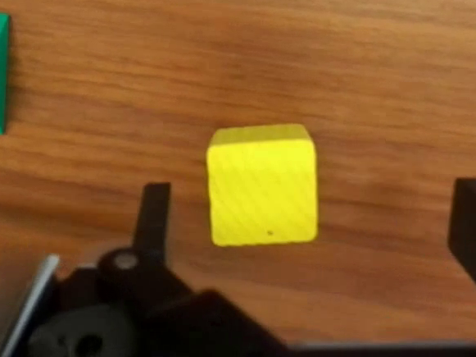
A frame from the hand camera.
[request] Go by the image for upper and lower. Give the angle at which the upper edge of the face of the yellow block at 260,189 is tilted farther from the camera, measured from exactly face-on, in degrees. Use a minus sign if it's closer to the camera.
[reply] -17
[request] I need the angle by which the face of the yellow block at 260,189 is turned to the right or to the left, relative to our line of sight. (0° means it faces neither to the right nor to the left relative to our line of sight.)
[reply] 0°
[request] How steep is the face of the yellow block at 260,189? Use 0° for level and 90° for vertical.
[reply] 2°
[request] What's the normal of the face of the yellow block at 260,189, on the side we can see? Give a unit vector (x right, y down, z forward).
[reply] x=-0.04, y=0.28, z=-0.96
